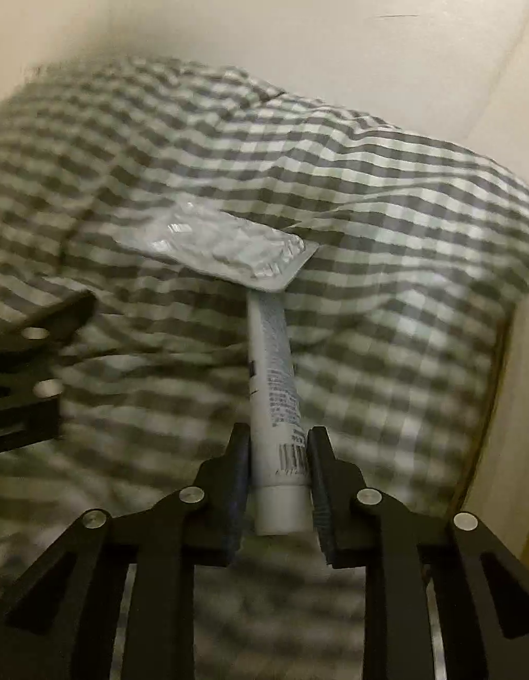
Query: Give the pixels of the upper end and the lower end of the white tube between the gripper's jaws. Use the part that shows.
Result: column 266, row 290 and column 284, row 534
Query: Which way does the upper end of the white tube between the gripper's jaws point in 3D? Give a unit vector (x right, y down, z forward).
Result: (-0.04, -0.73, 0.69)
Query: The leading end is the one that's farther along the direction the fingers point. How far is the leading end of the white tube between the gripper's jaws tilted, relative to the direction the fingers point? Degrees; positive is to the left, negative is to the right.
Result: 5
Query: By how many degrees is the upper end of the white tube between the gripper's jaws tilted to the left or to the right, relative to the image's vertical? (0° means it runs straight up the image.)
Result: to the left by 4 degrees
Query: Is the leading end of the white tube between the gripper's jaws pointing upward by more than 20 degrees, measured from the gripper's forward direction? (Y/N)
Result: Y
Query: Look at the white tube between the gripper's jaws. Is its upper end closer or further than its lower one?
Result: further
